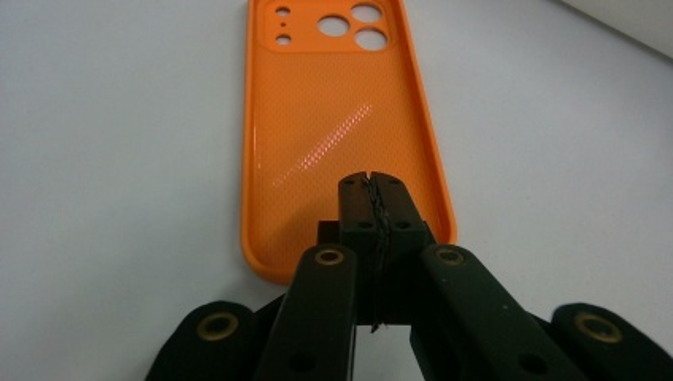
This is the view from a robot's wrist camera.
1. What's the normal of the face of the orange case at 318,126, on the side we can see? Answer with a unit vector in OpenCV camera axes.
x=0.08, y=-0.42, z=-0.91
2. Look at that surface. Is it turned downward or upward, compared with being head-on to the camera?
upward
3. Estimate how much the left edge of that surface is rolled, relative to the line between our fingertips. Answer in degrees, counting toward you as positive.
4
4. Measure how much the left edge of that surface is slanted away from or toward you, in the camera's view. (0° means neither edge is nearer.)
2 degrees toward me
